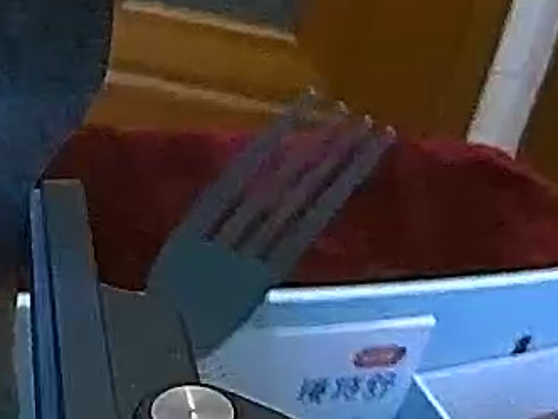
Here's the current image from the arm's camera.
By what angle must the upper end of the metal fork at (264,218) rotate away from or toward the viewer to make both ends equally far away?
Turn it away from the viewer by 20 degrees
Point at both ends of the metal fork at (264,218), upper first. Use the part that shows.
(361,104) and (163,329)
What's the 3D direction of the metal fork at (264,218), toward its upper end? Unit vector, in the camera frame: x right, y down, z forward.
x=0.62, y=-0.71, z=-0.32
